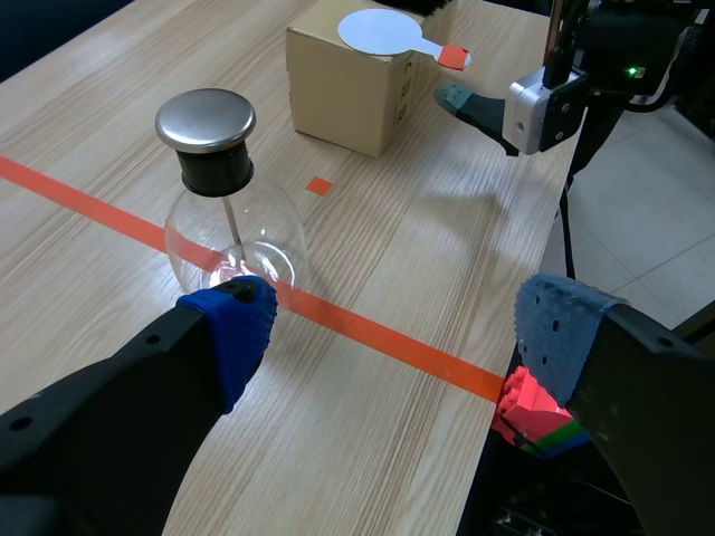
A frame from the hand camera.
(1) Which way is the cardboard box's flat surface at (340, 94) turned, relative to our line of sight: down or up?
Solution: Down.
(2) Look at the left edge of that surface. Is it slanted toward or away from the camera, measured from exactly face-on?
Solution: Away from the camera.
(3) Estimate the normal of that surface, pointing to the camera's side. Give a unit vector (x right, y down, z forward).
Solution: x=-0.43, y=0.75, z=-0.51
